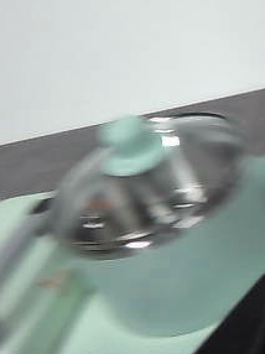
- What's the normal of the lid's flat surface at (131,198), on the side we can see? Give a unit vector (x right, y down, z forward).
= x=-0.51, y=-0.69, z=-0.52
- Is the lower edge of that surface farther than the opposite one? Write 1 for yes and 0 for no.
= 0
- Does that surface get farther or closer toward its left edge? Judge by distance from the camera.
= Farther
